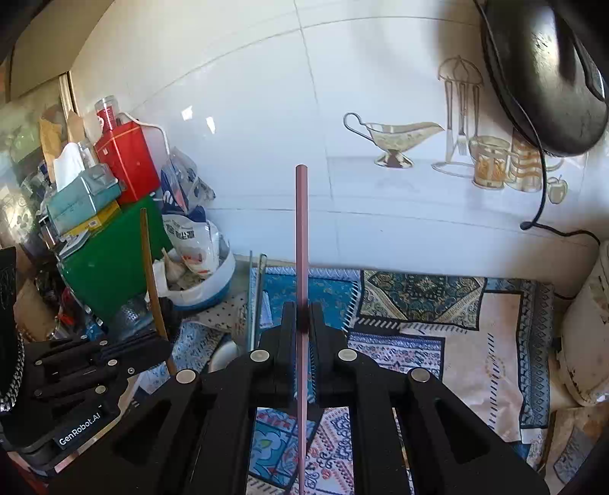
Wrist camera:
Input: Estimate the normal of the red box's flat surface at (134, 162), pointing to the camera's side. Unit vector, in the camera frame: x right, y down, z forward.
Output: x=0.90, y=0.11, z=-0.41
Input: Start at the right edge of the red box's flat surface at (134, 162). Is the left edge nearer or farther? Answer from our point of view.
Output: nearer
